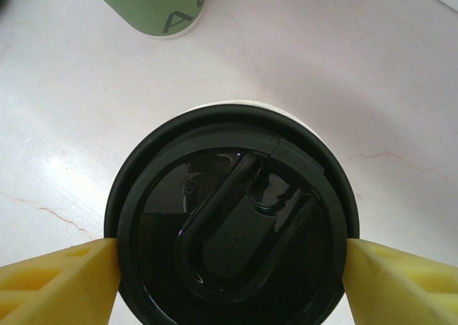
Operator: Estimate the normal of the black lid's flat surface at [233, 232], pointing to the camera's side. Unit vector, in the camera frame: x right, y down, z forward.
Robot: [-0.01, 0.08, -1.00]
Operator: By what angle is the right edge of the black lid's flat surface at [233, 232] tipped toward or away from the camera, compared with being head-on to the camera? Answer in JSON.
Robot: {"direction": "none", "degrees": 0}
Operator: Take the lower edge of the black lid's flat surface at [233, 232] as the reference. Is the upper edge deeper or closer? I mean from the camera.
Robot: closer
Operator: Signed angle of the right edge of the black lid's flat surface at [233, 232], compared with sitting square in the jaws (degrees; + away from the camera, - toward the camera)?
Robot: 0
